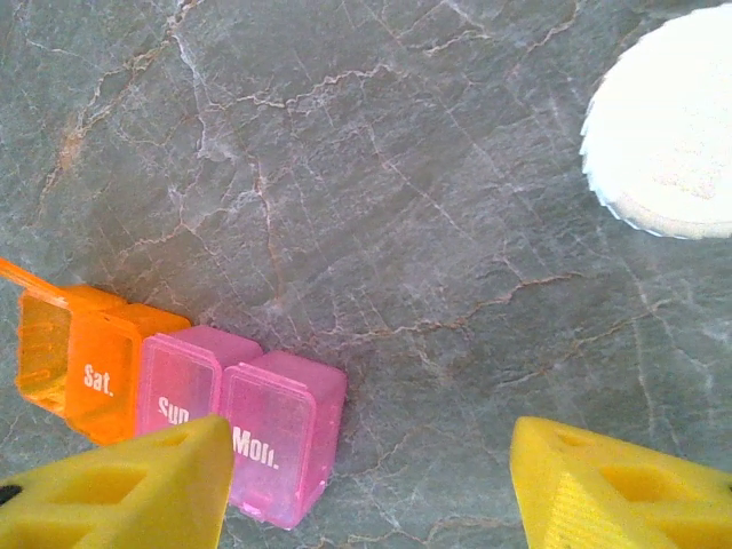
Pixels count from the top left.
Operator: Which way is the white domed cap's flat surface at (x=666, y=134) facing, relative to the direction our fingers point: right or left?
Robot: Left.
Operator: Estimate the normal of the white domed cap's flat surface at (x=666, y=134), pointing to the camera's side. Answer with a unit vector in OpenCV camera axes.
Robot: (-0.37, 0.10, -0.92)
